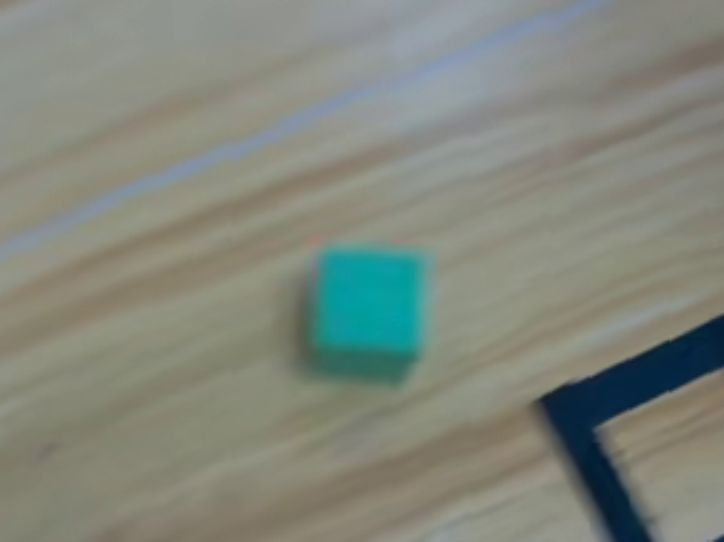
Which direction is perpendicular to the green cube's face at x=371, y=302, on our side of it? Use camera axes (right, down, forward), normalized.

[0.11, -0.42, -0.90]

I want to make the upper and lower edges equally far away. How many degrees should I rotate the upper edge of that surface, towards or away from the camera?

Turn it towards the camera by 23 degrees.

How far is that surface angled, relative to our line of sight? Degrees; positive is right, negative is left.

8

